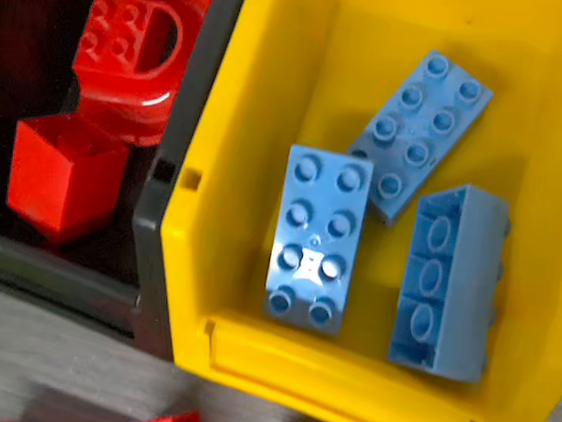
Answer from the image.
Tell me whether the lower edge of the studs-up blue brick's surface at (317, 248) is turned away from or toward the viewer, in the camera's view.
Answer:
Away.
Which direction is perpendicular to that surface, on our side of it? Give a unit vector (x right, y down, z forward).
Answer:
(-0.18, 0.14, -0.97)
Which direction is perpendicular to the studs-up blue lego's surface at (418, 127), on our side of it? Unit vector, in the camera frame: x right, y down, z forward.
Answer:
(-0.15, -0.27, -0.95)
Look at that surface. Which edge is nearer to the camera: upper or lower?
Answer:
Lower.
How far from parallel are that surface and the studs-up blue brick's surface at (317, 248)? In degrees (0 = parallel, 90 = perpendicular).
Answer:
23°.
